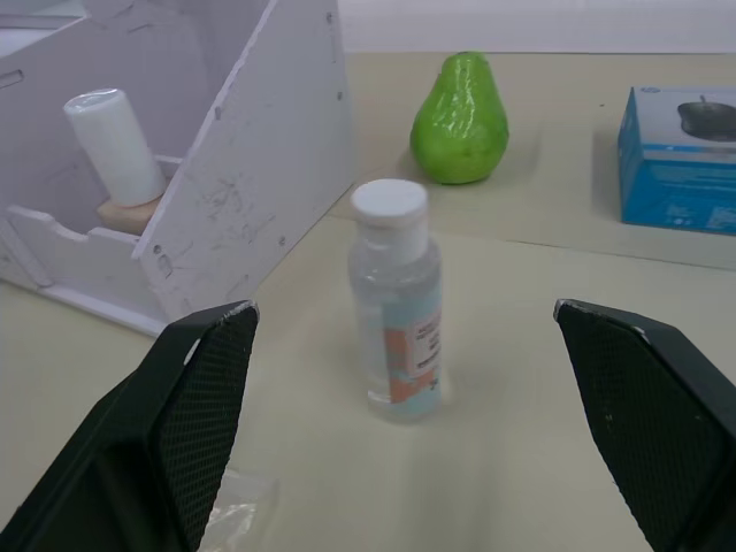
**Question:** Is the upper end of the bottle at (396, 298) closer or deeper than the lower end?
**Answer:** closer

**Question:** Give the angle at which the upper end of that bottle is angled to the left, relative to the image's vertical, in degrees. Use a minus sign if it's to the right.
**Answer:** 4

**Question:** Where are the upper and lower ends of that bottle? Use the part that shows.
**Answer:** (388, 179) and (405, 420)

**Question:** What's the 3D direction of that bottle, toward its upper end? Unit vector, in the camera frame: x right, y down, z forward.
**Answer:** x=-0.09, y=-0.83, z=-0.55

